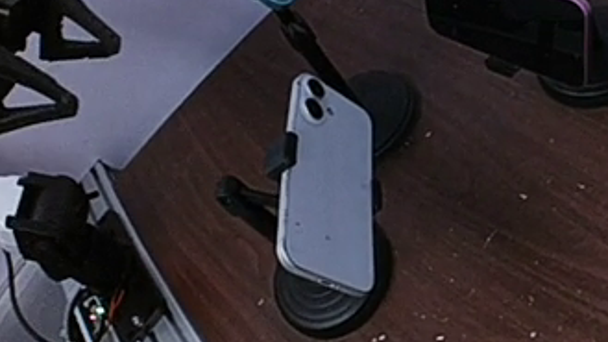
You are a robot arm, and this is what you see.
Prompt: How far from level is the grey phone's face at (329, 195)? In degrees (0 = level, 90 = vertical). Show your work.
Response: Normal (right, down, forward): (0.66, -0.38, -0.65)
Up: (-0.54, -0.52, -0.66)
Result: 74°.

